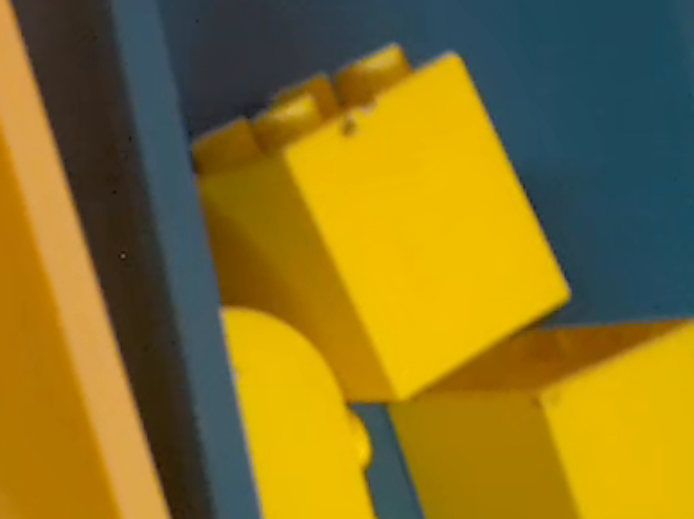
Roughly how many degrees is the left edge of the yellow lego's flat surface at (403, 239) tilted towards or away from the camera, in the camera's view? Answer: 39° towards.
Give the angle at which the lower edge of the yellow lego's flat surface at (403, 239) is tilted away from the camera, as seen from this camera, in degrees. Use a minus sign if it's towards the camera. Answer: -8
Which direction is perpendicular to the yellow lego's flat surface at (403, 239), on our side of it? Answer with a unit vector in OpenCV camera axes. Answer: (0.60, -0.09, -0.79)
